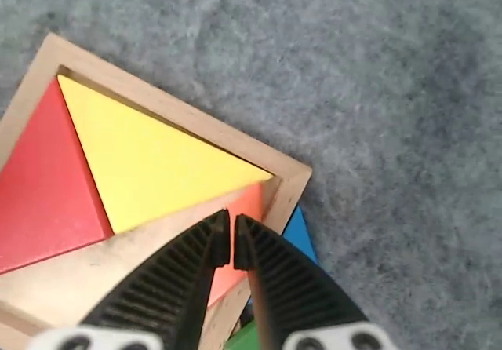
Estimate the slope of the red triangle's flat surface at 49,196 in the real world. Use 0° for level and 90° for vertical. 3°
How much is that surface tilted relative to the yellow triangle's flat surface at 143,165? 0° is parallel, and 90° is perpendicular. 3°
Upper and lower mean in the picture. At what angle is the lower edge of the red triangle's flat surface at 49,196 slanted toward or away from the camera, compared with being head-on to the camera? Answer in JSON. {"direction": "away", "degrees": 4}
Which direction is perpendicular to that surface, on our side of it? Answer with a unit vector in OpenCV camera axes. x=0.05, y=0.01, z=-1.00
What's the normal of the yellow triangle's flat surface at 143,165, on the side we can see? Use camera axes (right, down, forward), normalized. x=0.09, y=0.05, z=-0.99
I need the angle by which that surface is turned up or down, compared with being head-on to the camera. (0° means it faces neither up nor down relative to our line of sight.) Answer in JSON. {"direction": "down", "degrees": 1}
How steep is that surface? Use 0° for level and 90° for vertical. 1°
